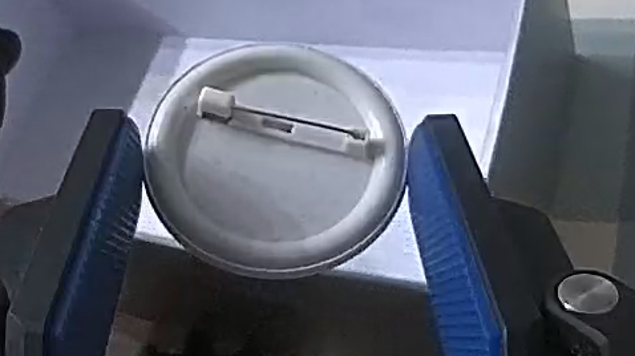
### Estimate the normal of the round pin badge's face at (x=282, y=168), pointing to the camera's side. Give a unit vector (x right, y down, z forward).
x=0.02, y=-0.26, z=-0.96

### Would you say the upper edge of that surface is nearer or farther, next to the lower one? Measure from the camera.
farther

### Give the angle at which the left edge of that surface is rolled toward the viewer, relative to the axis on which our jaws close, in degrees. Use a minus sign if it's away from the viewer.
-2

